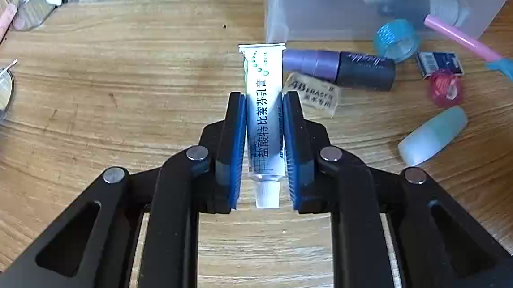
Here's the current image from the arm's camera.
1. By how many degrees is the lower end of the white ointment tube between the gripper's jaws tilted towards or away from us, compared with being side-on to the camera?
towards by 4 deg
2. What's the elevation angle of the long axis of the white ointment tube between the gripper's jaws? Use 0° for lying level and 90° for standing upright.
21 deg
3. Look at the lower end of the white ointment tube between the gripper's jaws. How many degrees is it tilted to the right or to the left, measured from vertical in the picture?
right by 3 deg
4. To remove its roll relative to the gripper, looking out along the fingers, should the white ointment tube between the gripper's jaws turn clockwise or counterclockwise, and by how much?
turn it CW by 4 deg
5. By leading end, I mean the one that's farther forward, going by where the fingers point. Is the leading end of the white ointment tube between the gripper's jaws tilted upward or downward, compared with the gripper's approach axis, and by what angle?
up by 52 deg
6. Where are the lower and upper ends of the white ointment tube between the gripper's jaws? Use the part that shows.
(269, 208) and (260, 44)
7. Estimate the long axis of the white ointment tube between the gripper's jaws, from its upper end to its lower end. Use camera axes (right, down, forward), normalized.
x=0.04, y=1.00, z=0.00
